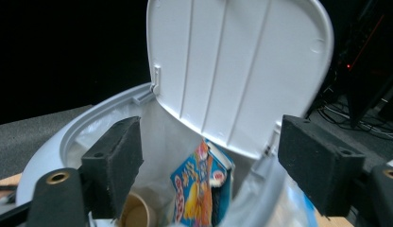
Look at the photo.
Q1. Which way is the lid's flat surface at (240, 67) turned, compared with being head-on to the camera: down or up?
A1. down

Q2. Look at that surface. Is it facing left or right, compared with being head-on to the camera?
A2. left

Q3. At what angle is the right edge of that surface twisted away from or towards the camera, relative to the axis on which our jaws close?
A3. 39 degrees towards the camera

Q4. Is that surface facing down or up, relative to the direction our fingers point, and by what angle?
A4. 14 degrees down

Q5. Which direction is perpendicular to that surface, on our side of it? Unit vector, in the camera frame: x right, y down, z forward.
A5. x=-0.61, y=0.41, z=-0.68

